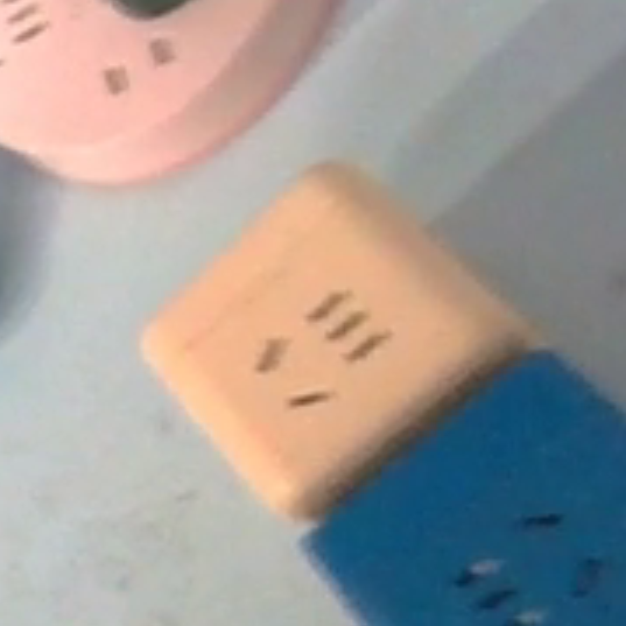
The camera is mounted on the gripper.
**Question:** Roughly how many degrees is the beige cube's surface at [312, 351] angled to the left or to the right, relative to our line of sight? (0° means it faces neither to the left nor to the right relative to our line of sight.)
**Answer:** Left by 23°.

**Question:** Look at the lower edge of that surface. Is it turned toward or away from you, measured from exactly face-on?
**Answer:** Toward.

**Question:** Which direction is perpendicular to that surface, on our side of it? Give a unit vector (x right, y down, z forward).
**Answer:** [-0.37, -0.28, -0.88]

